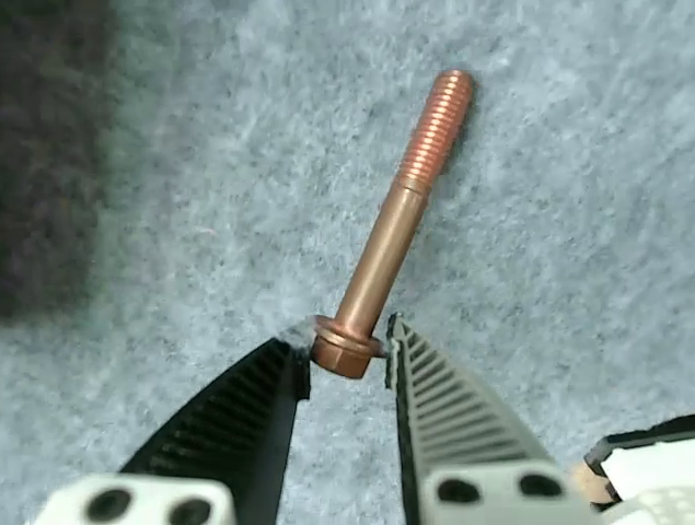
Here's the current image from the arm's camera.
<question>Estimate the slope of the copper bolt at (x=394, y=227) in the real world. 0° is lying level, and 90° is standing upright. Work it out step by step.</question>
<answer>Ends: upper (x=460, y=70); lower (x=333, y=372)
Axis, lower to upper (right, down, forward): [0.38, -0.92, -0.14]
Up: [0.06, 0.49, -0.87]
Result: 18°</answer>
